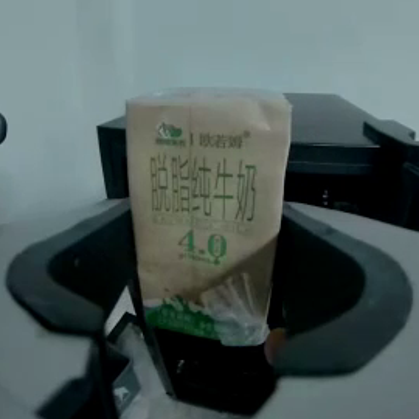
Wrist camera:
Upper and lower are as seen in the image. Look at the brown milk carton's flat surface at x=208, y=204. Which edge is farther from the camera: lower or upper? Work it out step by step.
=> Normal (right, down, forward): (-0.11, 0.47, -0.87)
Result: Lower.
